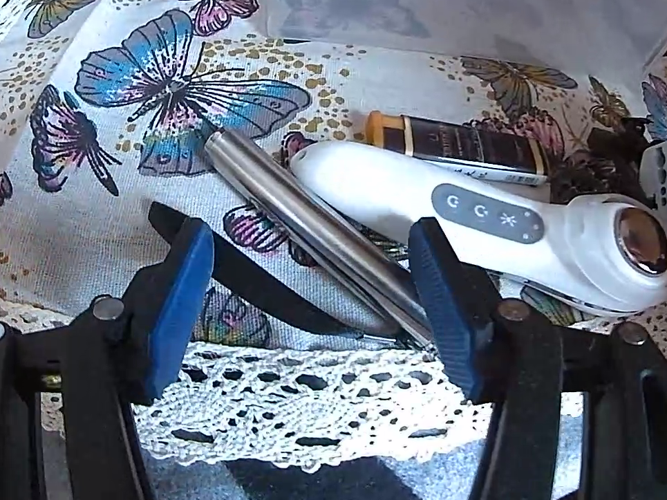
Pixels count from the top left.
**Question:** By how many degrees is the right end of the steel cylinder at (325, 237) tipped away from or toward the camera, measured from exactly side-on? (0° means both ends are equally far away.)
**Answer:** toward the camera by 10°

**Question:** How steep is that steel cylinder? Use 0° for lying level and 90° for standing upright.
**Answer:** 1°

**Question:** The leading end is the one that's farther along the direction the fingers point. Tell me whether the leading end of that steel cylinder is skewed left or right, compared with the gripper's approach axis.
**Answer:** left

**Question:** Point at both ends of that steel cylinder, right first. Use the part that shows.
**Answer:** (441, 334) and (212, 133)

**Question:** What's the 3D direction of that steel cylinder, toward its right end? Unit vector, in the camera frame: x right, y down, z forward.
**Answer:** (0.74, 0.66, -0.12)

